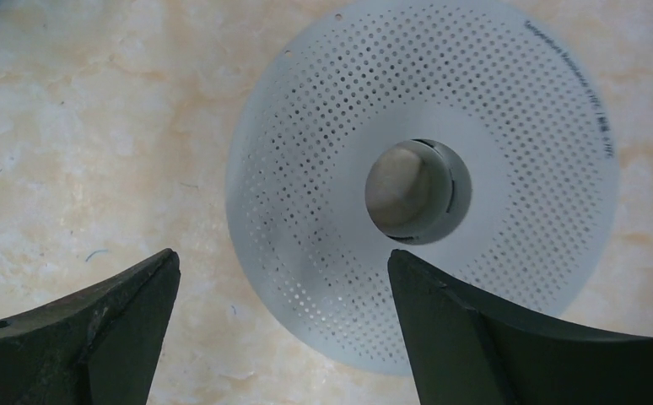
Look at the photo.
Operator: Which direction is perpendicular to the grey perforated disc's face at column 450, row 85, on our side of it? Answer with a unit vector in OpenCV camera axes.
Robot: (0.06, 0.11, -0.99)
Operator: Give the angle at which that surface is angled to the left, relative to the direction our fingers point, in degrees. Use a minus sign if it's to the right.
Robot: 3
